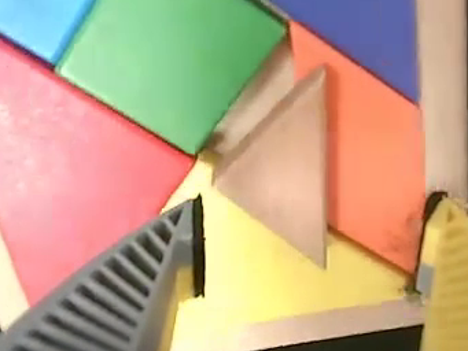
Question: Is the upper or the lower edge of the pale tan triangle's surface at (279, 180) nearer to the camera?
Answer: the upper edge

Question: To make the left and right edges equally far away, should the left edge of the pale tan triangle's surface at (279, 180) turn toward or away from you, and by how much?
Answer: turn it 5° toward me

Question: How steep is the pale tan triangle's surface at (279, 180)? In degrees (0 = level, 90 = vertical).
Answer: 10°

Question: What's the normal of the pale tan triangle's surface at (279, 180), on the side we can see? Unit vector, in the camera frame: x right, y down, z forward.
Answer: x=-0.14, y=0.43, z=-0.89

